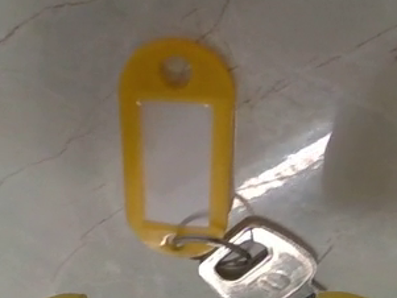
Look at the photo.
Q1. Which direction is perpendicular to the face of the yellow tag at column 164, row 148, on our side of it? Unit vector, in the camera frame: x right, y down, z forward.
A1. (-0.22, 0.54, -0.82)

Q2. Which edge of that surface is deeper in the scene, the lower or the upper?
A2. lower

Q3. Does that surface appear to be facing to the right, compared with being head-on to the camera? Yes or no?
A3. no

